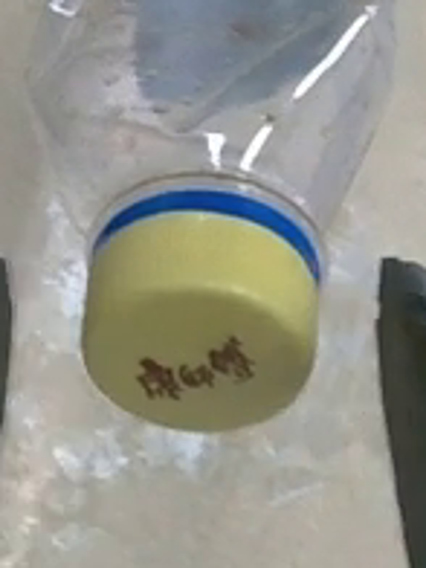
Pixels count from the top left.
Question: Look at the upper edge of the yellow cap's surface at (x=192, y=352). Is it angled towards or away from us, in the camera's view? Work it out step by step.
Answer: Normal (right, down, forward): x=-0.06, y=0.68, z=-0.73
Result: towards

